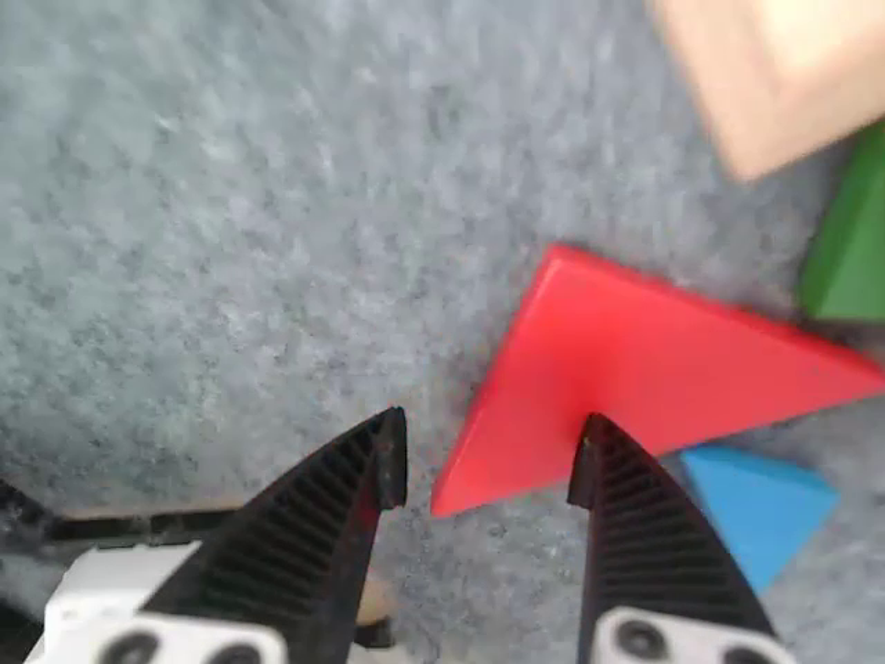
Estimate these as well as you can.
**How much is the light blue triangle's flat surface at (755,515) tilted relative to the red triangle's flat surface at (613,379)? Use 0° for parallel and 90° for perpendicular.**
3 degrees

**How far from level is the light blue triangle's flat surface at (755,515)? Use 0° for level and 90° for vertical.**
2 degrees

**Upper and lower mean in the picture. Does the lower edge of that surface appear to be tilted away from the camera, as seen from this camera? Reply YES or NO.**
YES

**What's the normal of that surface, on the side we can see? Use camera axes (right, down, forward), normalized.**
(-0.08, 0.53, -0.85)

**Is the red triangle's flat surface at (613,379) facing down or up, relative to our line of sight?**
down

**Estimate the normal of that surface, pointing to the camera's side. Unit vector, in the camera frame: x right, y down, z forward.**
(-0.04, 0.53, -0.85)

